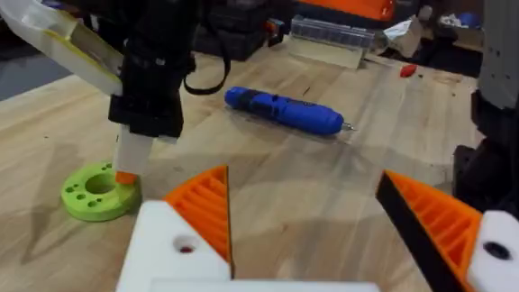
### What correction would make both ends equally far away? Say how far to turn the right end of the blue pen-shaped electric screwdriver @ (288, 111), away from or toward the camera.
turn it away from the camera by 14 deg

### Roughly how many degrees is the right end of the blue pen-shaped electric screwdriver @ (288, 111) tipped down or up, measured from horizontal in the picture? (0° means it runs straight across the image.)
down by 15 deg

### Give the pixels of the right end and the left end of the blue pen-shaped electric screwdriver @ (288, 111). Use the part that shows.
(354, 129) and (225, 94)

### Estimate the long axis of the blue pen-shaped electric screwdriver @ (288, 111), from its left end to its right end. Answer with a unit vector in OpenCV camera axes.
(0.91, 0.30, -0.29)

